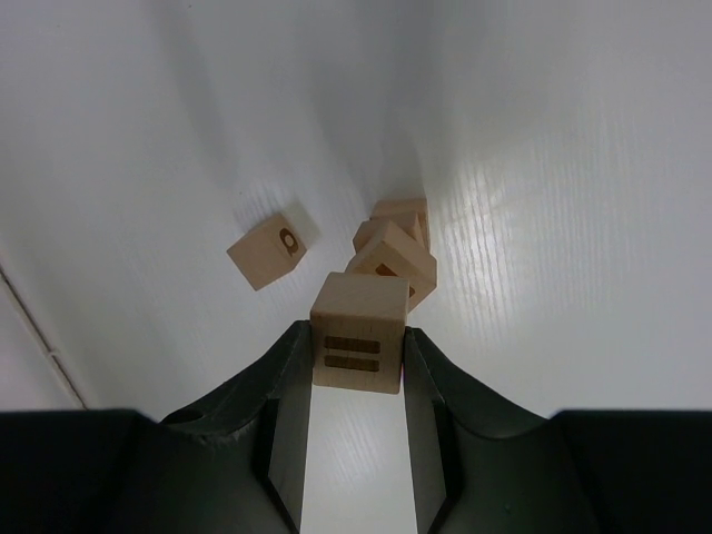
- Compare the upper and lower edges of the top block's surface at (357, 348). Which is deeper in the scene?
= the lower edge
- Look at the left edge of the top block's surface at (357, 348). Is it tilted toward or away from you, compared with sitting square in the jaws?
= away from me
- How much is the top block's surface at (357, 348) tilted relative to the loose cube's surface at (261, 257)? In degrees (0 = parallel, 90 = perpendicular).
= 3 degrees
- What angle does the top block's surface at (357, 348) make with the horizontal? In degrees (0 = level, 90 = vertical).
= 1 degree
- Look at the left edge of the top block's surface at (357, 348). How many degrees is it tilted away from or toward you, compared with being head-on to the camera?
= 11 degrees away from me
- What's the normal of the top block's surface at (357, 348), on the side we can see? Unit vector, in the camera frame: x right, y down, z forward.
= (-0.16, 0.40, -0.90)
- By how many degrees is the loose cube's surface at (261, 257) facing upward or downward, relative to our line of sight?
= 22 degrees downward
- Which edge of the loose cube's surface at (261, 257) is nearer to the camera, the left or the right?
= the right edge
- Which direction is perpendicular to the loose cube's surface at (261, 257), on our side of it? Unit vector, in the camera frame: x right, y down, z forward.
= (-0.14, 0.37, -0.92)
